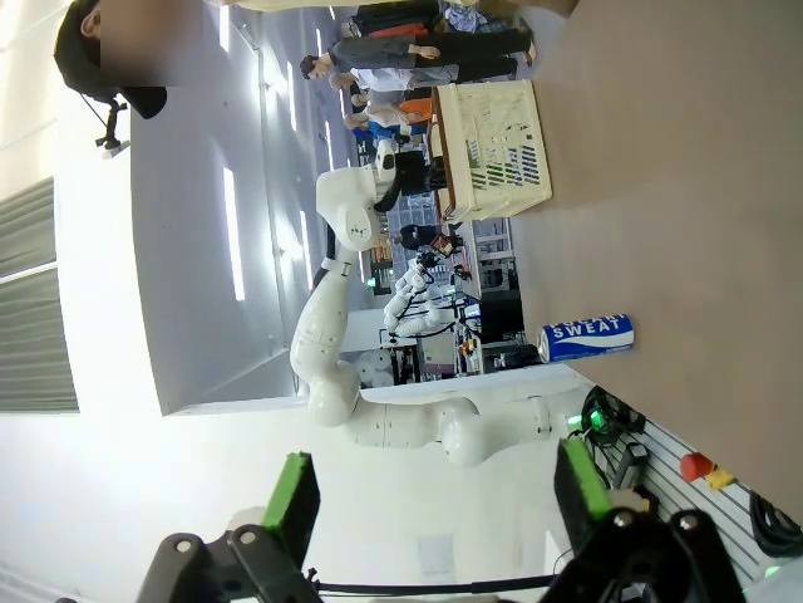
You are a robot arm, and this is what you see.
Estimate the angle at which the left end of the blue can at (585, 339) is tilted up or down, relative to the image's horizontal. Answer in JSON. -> {"direction": "down", "degrees": 10}
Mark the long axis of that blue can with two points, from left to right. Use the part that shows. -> (538, 347) and (632, 330)
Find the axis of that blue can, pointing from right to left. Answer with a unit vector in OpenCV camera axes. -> x=-0.98, y=0.17, z=0.14
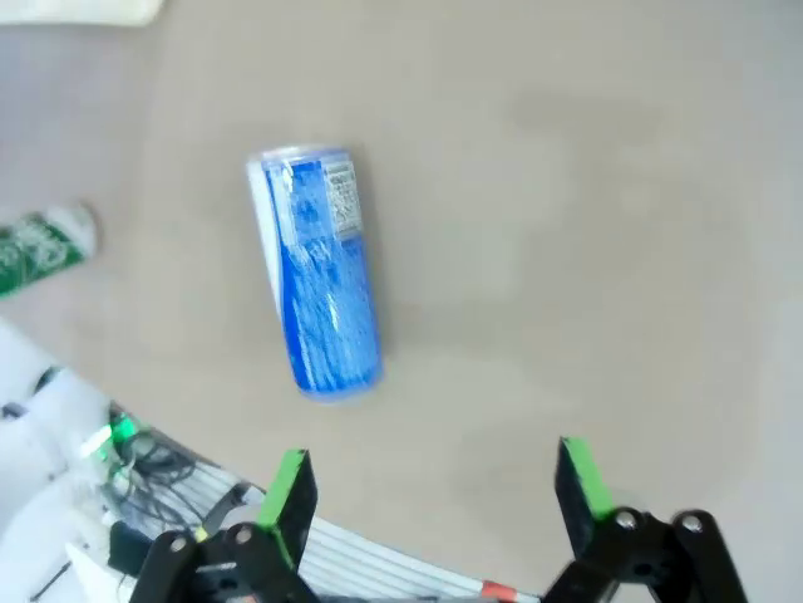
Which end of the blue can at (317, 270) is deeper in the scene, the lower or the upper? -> lower
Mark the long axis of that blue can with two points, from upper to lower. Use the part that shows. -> (291, 146) and (347, 393)
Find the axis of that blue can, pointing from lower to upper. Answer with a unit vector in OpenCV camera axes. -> x=-0.17, y=-0.94, z=-0.30
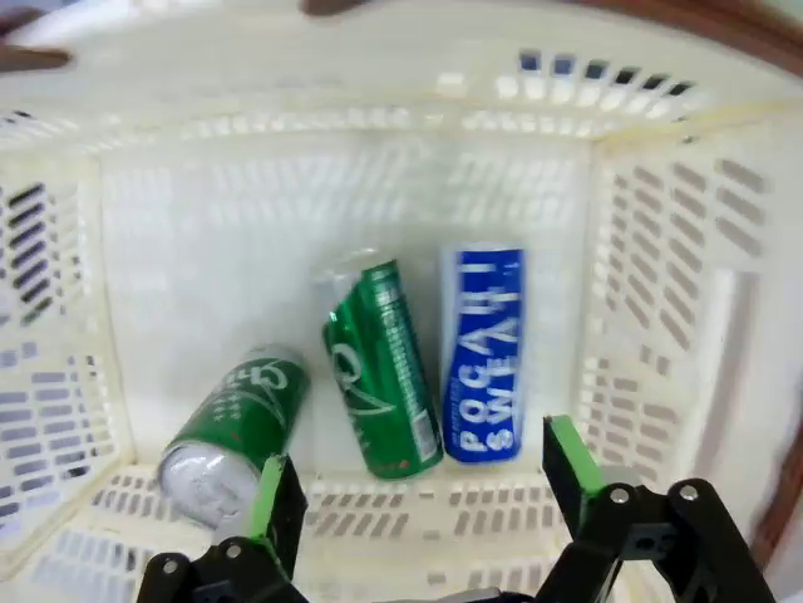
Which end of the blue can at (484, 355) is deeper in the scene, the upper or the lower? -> lower
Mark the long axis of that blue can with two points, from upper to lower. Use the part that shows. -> (485, 247) and (481, 463)
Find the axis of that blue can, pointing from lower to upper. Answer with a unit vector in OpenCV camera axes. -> x=-0.03, y=-0.99, z=-0.16
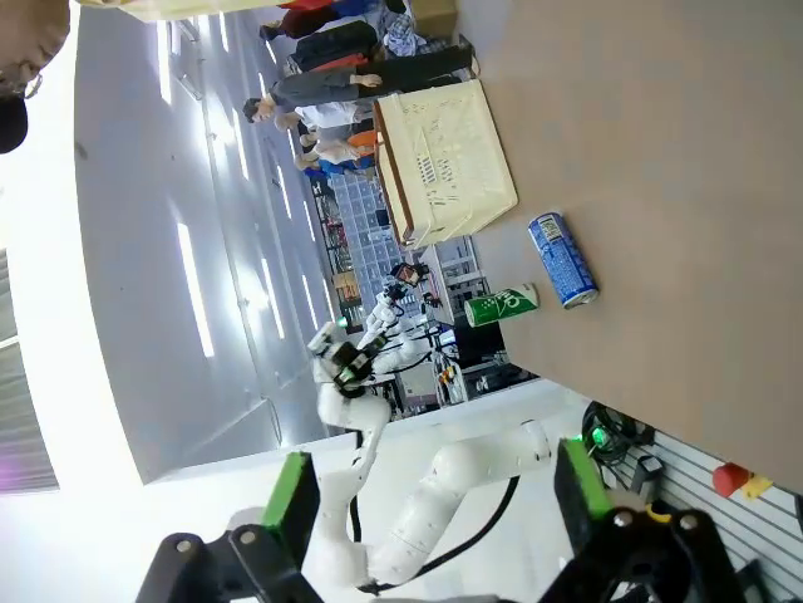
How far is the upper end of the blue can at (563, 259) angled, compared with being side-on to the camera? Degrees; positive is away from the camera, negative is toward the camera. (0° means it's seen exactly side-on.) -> 23
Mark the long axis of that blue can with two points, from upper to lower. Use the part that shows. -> (542, 215) and (583, 304)
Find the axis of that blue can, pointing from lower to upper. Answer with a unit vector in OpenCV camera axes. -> x=-0.25, y=-0.87, z=0.42
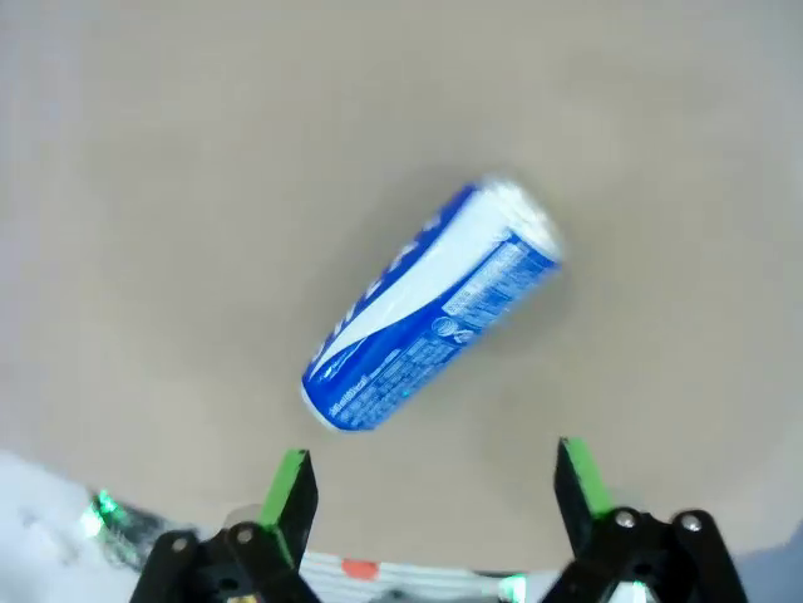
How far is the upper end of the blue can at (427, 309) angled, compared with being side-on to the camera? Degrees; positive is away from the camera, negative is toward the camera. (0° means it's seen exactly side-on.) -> -27
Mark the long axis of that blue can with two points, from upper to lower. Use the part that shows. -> (534, 200) and (319, 417)
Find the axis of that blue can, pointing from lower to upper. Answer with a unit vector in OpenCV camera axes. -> x=0.62, y=-0.66, z=-0.43
